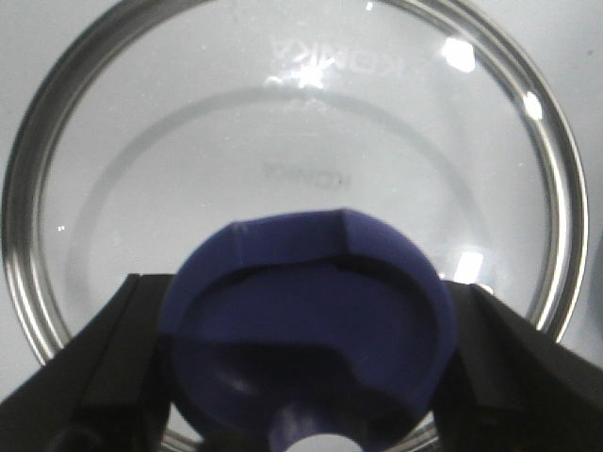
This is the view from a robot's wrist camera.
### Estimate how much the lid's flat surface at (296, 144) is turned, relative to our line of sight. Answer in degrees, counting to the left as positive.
-2

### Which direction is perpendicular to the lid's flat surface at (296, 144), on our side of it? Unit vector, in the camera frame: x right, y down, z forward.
(0.05, 0.21, -0.98)

